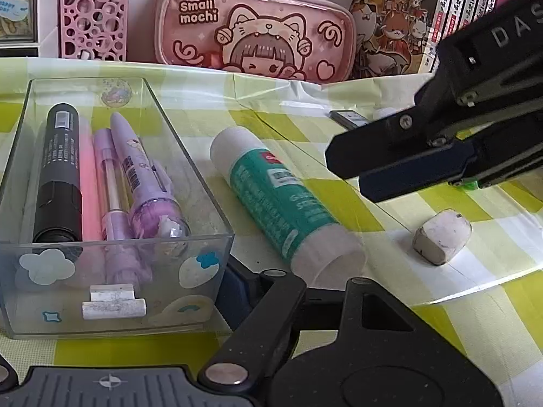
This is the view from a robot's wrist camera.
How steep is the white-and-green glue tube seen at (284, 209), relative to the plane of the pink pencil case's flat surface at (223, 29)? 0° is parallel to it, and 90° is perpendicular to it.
75 degrees
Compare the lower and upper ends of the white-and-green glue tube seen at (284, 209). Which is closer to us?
the lower end
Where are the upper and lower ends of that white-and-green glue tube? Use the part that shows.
(216, 136) and (348, 284)
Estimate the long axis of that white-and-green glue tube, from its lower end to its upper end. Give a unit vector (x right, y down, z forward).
x=-0.49, y=-0.54, z=0.69
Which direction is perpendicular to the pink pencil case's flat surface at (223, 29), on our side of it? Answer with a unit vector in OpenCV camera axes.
x=0.25, y=0.56, z=-0.79
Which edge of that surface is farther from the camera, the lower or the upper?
the lower edge
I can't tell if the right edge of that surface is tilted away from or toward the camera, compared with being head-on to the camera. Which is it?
away from the camera
